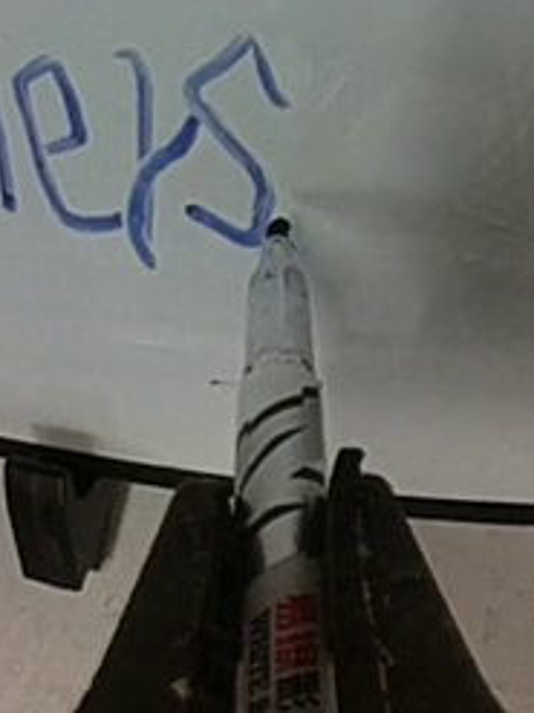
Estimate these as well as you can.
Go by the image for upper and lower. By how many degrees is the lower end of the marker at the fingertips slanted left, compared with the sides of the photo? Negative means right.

0

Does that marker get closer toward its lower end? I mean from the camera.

yes

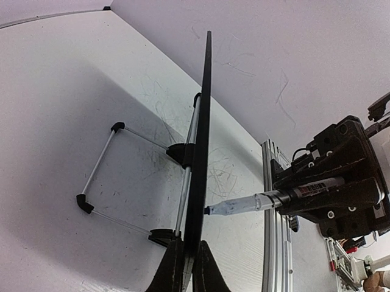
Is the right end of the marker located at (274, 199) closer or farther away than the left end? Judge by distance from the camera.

farther away

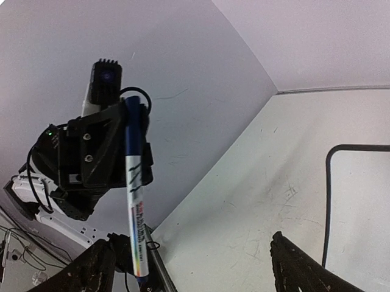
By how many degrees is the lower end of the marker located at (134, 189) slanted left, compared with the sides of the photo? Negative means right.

-2

